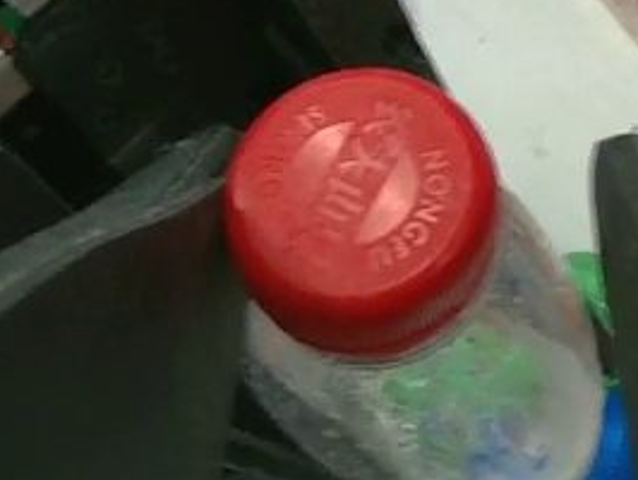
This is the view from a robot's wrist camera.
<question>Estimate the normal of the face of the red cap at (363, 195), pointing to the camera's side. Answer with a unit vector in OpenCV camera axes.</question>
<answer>[-0.27, -0.31, -0.91]</answer>
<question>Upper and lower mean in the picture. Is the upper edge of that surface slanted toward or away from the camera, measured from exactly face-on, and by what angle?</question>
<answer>21 deg away from the camera</answer>
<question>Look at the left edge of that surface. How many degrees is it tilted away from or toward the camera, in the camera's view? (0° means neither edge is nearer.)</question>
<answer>14 deg away from the camera</answer>
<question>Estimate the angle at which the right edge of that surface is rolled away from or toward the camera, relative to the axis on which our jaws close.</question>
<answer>9 deg toward the camera</answer>
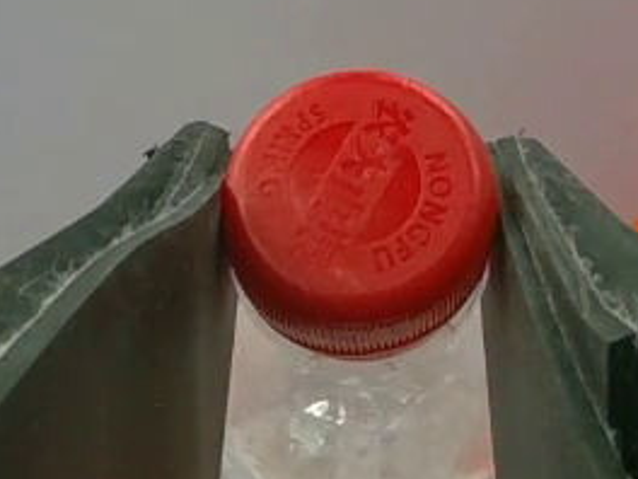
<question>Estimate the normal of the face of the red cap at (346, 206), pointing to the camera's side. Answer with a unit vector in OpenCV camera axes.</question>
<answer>[-0.11, -0.20, -0.97]</answer>
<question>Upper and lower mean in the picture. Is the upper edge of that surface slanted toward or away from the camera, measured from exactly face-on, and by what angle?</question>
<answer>13 deg away from the camera</answer>
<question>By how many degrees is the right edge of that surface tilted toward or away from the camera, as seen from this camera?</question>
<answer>5 deg toward the camera</answer>
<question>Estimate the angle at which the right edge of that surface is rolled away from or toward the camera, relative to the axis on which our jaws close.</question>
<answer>3 deg toward the camera</answer>
